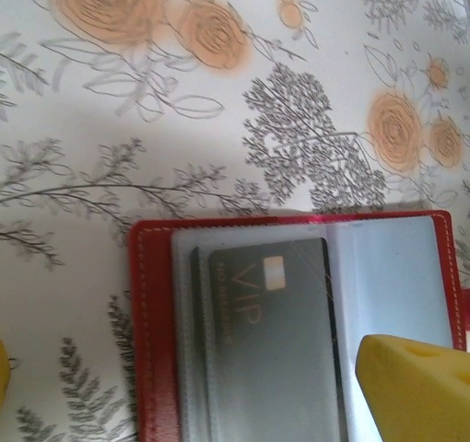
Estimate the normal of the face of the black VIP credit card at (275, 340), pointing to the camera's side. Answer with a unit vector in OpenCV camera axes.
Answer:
x=0.54, y=-0.07, z=-0.84
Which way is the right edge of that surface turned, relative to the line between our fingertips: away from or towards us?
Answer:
away from us
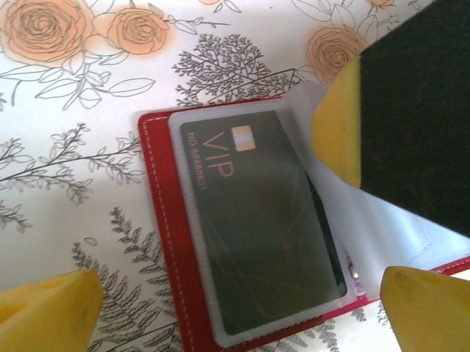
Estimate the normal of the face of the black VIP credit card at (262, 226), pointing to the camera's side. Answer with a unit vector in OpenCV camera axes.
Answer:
x=0.20, y=-0.20, z=-0.96
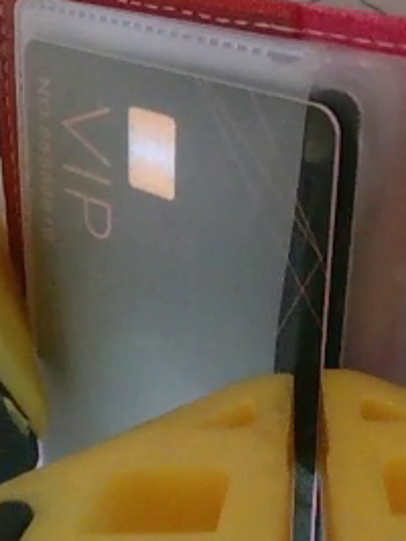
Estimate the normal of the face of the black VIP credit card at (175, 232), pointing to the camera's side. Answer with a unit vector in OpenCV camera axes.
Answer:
x=-0.64, y=0.33, z=-0.70
